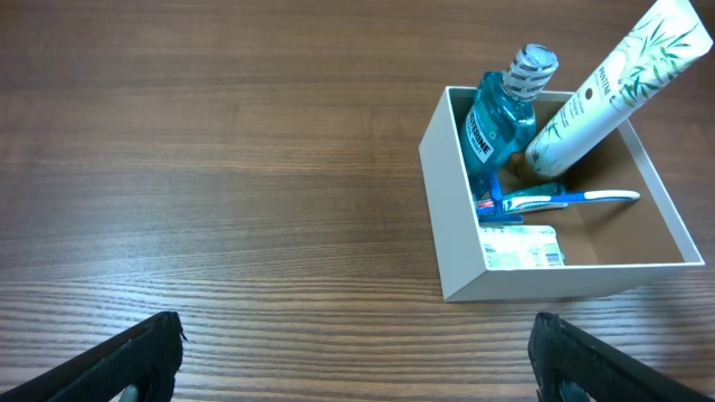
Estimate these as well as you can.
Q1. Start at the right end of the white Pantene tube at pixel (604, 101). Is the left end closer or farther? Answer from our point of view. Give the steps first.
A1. Ends: left (534, 171); right (699, 7)
Axis, right to left (right, down, forward): x=-0.18, y=0.52, z=0.83
Result: Farther.

